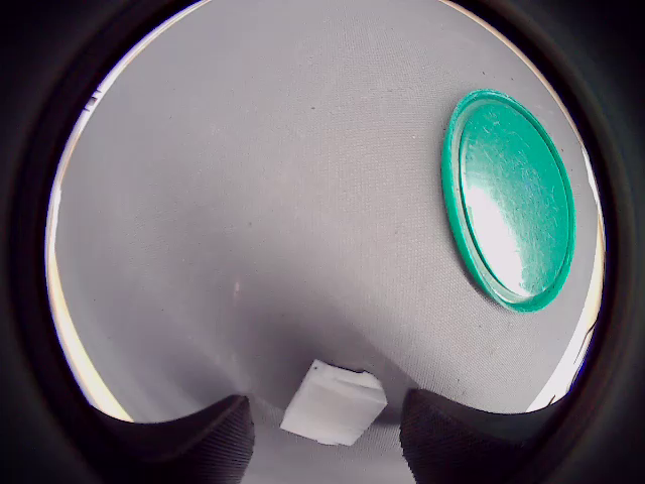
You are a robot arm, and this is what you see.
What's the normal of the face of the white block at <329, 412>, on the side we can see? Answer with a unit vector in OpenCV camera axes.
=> [-0.09, -0.04, -1.00]
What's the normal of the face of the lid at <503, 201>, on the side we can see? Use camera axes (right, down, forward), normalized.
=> [-0.04, 0.01, -1.00]
